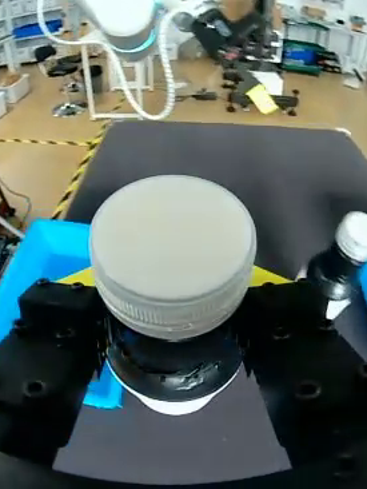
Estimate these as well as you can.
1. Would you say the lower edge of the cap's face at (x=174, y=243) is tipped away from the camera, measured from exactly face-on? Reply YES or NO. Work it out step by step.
Normal (right, down, forward): x=0.01, y=-0.45, z=-0.89
Result: NO
